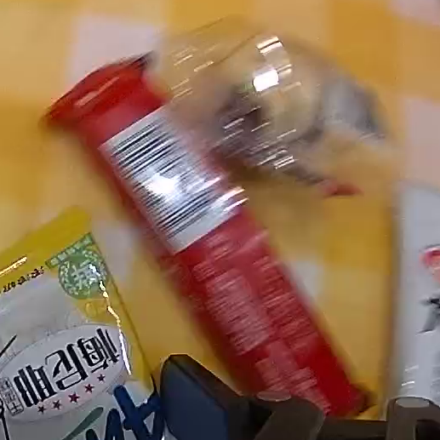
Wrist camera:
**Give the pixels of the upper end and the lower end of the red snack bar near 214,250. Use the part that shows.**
88,75 and 331,431

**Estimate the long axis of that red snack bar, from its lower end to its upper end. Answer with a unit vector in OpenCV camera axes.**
[-0.58, -0.82, -0.01]

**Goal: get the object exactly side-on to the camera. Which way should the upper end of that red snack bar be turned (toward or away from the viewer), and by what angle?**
Turn it 3 degrees away from the viewer

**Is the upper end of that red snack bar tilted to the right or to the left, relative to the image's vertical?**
Left

